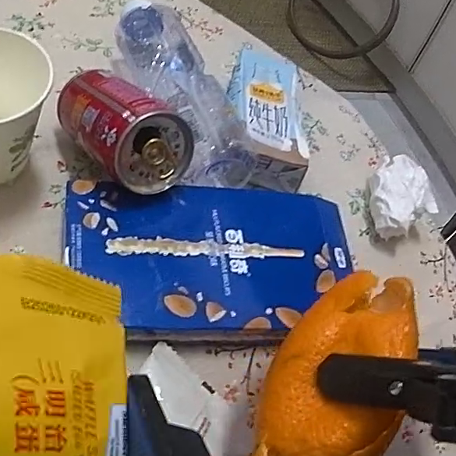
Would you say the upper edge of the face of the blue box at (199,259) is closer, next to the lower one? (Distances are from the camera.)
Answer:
No
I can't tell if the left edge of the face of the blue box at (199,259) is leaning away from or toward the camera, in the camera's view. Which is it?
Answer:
Toward
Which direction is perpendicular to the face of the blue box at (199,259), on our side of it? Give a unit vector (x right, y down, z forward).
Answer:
x=0.33, y=-0.53, z=-0.78
